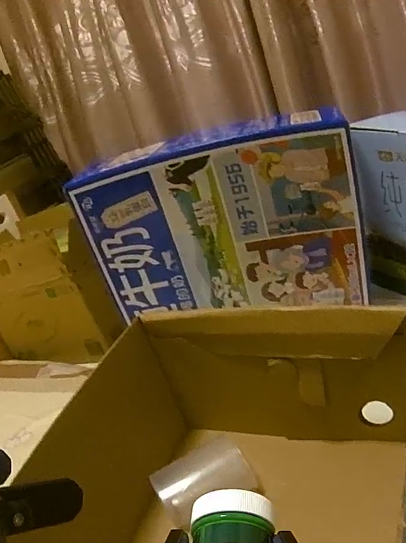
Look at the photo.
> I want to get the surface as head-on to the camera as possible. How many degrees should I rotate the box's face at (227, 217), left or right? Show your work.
Normal (right, down, forward): (-0.16, 0.47, -0.87)
Result: Turn it 8 degrees right
